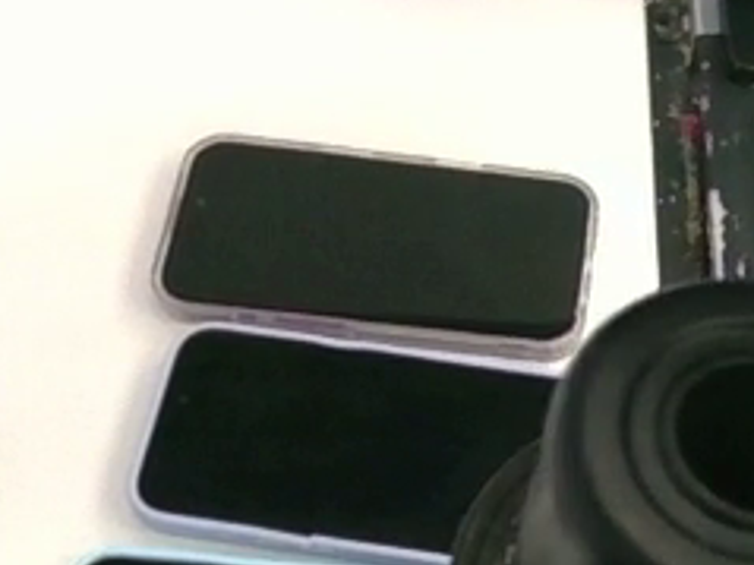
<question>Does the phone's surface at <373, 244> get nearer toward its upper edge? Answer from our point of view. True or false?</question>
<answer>False.</answer>
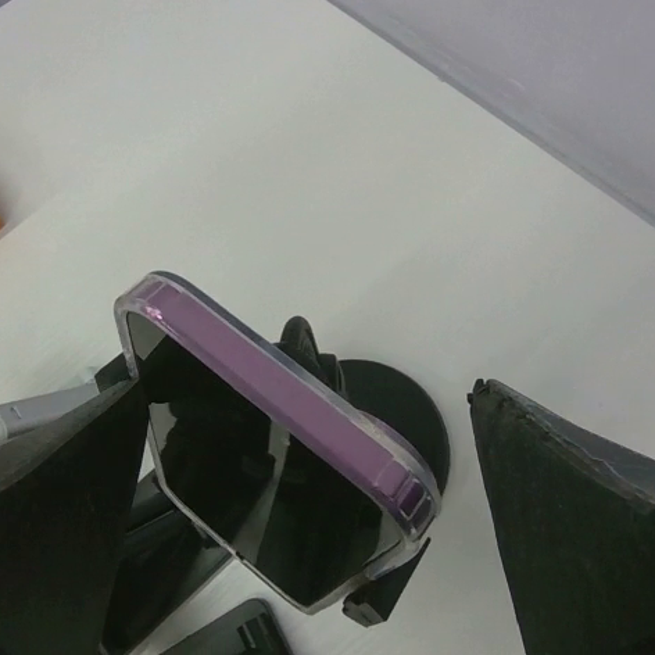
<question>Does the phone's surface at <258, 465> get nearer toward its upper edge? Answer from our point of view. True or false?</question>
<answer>True.</answer>
